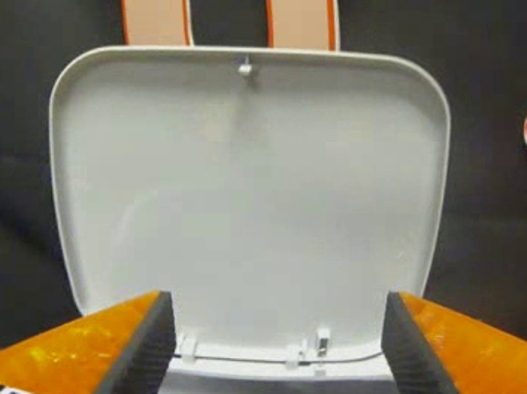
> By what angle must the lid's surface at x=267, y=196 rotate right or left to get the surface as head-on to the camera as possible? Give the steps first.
Normal (right, down, forward): (-0.04, 0.43, -0.90)
Result: turn it right by 2°
